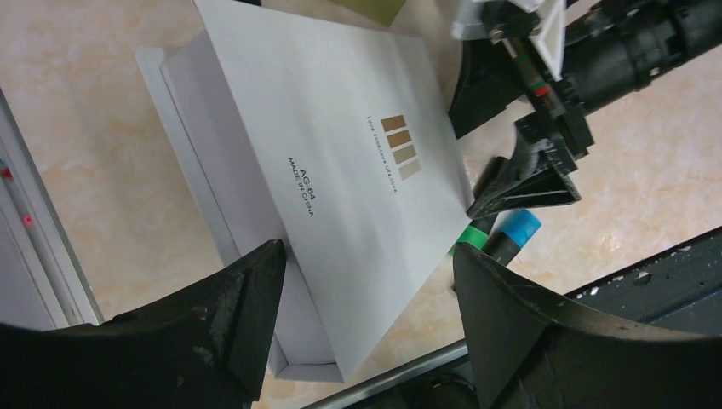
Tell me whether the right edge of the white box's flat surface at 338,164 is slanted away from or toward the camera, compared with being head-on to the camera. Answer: away from the camera
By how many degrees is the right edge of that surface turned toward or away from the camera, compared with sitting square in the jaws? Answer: 53° away from the camera
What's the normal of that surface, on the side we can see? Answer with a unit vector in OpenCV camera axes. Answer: (0.79, -0.20, -0.58)
